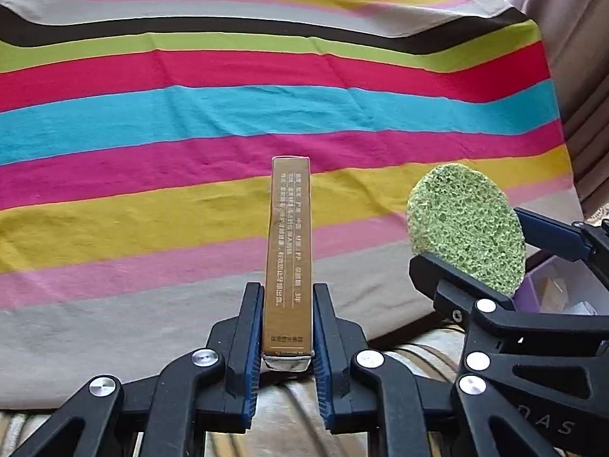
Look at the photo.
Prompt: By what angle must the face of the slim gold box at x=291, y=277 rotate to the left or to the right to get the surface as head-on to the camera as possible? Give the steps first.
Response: Normal (right, down, forward): x=0.06, y=-0.49, z=-0.87
Result: turn it 2 degrees left

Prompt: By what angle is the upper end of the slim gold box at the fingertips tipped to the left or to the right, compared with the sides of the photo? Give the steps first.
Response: Ends: upper x=295, y=156; lower x=285, y=372
Result: 3 degrees right

